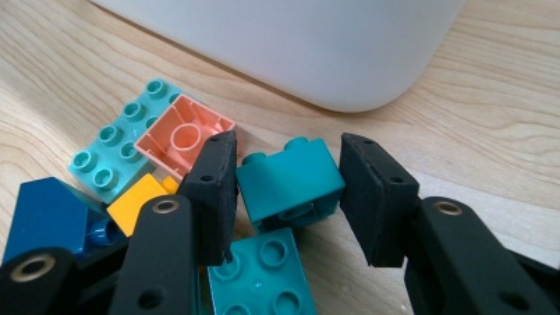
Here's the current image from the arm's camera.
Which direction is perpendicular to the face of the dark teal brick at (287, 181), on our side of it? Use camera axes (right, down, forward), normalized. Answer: (-0.01, -0.48, -0.87)
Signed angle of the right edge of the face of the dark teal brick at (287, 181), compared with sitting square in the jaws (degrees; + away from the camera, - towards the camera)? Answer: -4
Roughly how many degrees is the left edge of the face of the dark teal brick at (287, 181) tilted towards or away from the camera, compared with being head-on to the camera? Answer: 1° towards
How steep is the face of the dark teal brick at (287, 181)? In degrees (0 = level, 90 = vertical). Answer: 5°
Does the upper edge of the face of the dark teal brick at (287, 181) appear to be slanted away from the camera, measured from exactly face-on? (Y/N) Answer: Y
